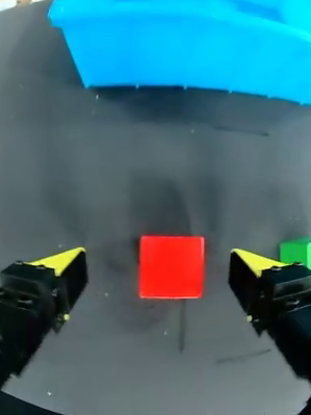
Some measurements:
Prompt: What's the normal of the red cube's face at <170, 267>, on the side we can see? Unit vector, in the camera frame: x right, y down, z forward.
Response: x=0.02, y=-0.10, z=-1.00

